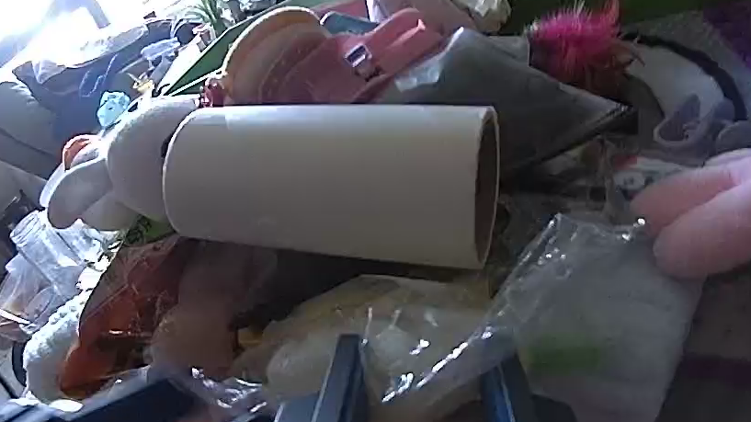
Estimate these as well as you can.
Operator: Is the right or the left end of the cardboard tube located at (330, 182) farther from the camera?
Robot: Left
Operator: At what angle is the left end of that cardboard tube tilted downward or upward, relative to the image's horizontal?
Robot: Up by 3 degrees
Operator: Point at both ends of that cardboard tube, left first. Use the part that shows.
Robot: (163, 173) and (497, 193)
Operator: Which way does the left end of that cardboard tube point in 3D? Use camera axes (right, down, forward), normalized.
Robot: [-0.94, -0.07, 0.34]
